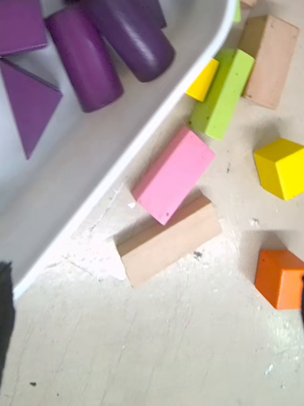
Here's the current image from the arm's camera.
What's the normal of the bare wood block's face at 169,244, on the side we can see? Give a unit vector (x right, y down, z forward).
(0.28, 0.35, -0.89)

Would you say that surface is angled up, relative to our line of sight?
no

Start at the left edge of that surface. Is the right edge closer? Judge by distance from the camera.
no

